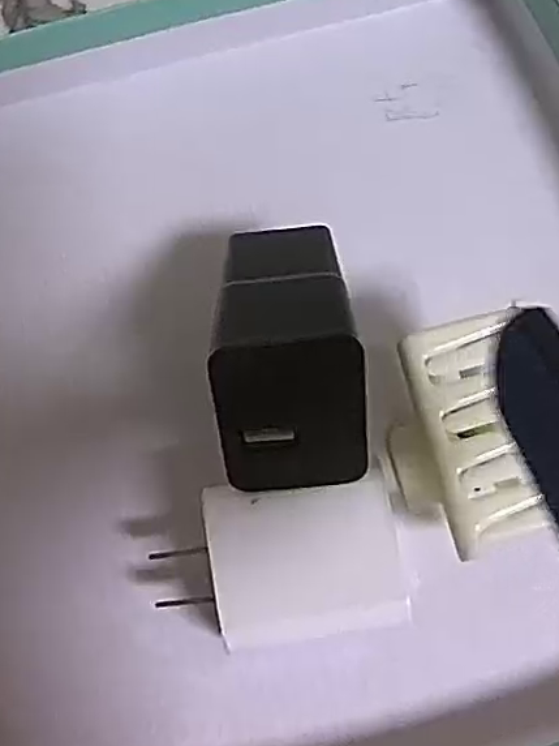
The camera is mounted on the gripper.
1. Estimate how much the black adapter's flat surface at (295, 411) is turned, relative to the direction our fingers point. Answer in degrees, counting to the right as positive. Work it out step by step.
Normal (right, down, forward): x=0.05, y=0.59, z=-0.81
Fingers: x=-0.08, y=-0.56, z=0.82
Result: -2
